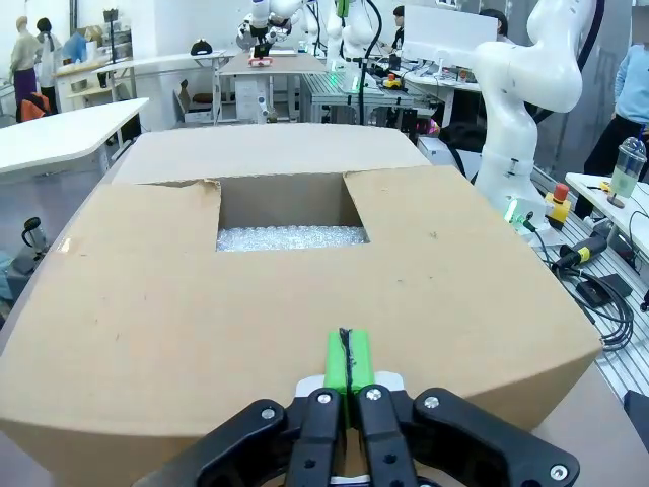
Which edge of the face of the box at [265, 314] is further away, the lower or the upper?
Upper
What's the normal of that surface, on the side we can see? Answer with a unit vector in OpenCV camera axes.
[0.05, -0.82, -0.57]
